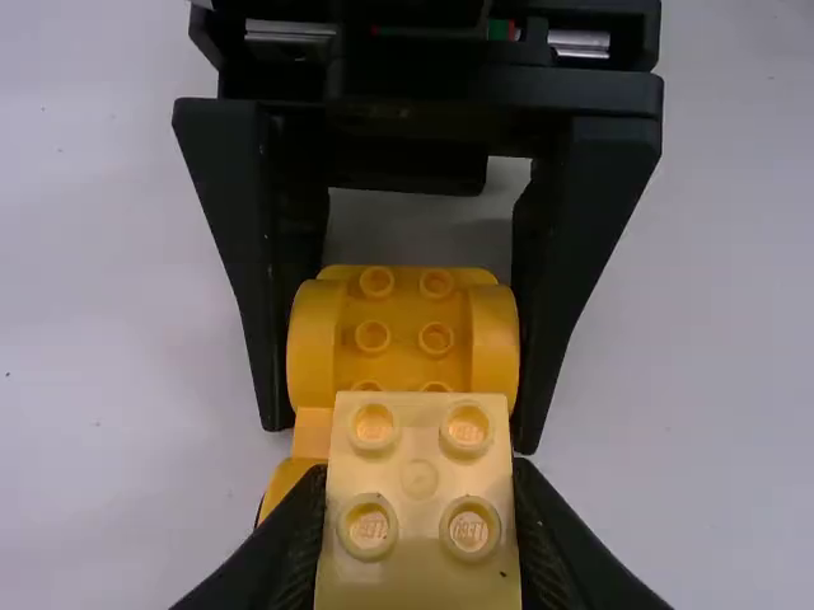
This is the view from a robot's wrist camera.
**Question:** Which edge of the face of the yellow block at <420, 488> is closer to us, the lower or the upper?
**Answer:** the lower edge

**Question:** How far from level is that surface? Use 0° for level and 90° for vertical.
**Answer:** 2 deg

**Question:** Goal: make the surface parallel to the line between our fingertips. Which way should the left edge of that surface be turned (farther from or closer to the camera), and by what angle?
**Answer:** turn it farther from the camera by 1 deg

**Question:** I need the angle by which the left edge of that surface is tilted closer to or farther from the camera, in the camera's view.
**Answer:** closer to the camera by 1 deg

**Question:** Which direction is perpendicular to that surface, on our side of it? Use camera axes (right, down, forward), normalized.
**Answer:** x=-0.01, y=-0.50, z=-0.87

